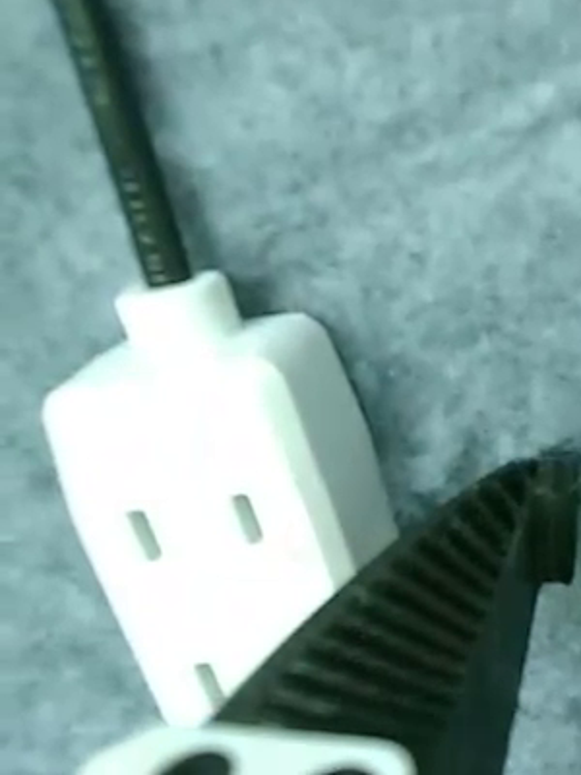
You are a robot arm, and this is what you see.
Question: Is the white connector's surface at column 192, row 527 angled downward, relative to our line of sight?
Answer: Yes

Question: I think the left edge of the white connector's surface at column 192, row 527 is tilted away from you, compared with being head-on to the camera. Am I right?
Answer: Yes

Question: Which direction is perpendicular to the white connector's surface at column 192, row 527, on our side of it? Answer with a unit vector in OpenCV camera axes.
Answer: (-0.34, 0.44, -0.83)

